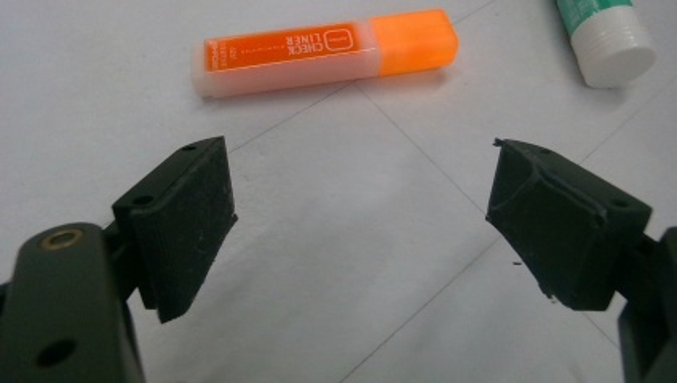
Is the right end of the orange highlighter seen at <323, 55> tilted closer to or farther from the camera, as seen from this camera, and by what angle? 7 deg farther.
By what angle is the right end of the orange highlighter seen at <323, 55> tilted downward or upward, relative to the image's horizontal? 8 deg up.
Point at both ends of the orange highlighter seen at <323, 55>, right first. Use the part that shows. <457, 37> and <191, 74>
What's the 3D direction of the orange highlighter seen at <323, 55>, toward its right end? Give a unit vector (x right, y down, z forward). [0.98, -0.17, 0.09]
